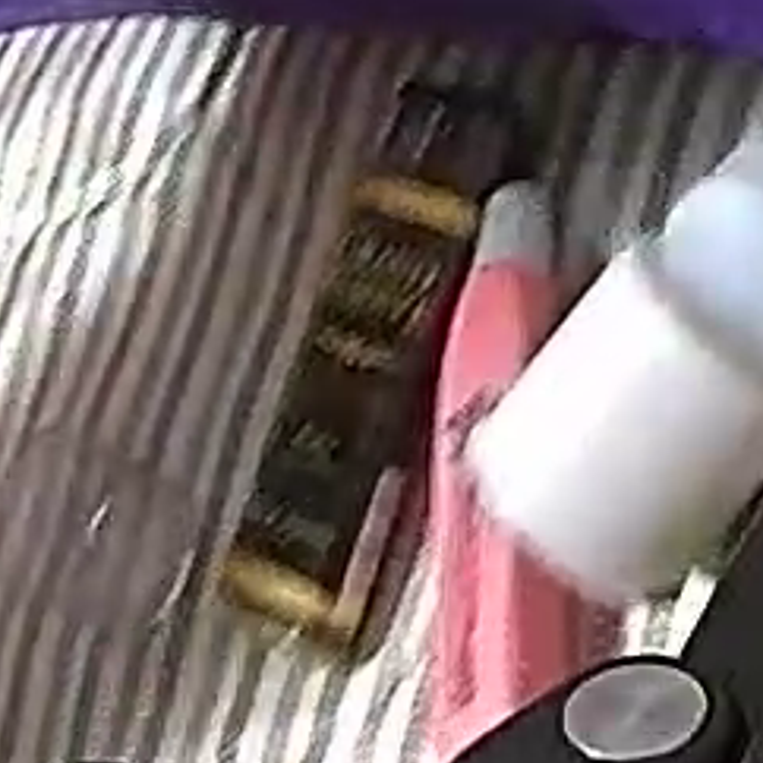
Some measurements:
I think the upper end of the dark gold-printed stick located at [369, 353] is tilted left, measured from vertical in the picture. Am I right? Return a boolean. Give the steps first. Ends: upper [466, 80]; lower [286, 630]
Result: False
